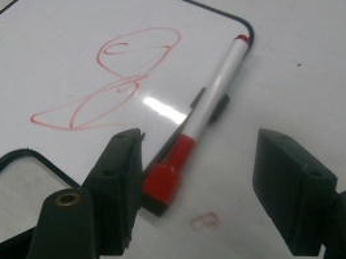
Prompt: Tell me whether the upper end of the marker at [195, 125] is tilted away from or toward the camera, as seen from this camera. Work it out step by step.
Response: Ends: upper [245, 36]; lower [147, 209]
Axis, lower to upper (right, down, forward): [0.48, -0.80, 0.37]
Result: away

